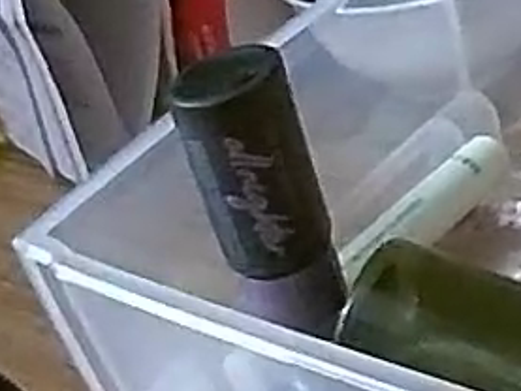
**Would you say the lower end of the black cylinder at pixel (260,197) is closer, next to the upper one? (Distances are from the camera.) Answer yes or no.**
No.

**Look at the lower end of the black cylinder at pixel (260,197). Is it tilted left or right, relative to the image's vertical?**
Right.

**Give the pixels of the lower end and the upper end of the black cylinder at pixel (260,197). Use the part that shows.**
(312,337) and (213,55)

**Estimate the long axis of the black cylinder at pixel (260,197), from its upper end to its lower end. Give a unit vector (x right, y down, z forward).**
[0.30, 0.83, 0.47]

